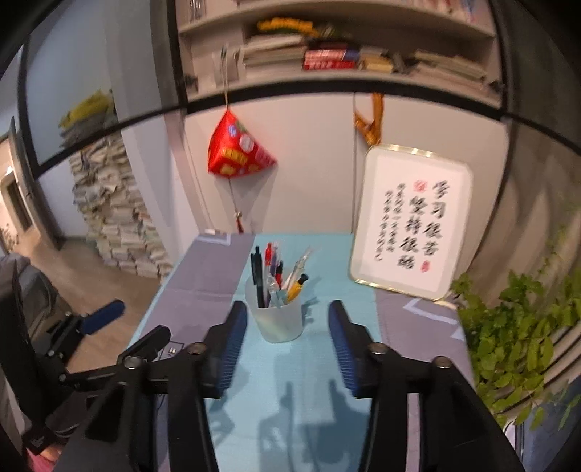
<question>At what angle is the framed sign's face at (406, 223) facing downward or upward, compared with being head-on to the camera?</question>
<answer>Downward by 6°</answer>
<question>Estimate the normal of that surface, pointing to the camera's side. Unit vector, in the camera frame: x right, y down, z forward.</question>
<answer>x=-0.45, y=0.16, z=-0.88</answer>
